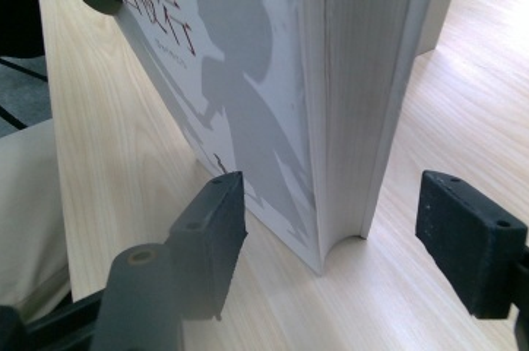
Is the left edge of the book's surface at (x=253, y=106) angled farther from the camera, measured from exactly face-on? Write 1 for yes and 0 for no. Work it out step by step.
Normal (right, down, forward): [-0.73, 0.59, -0.35]
Result: 1
